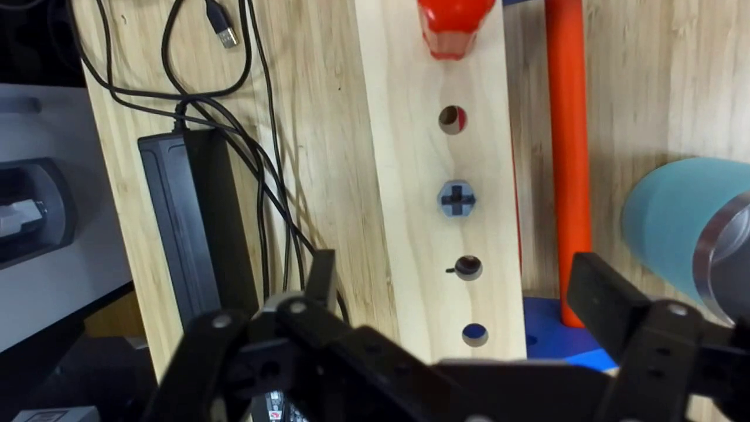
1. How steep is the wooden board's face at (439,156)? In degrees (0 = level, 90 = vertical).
1 deg.
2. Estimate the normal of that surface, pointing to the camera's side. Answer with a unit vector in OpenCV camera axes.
x=-0.18, y=0.23, z=-0.96
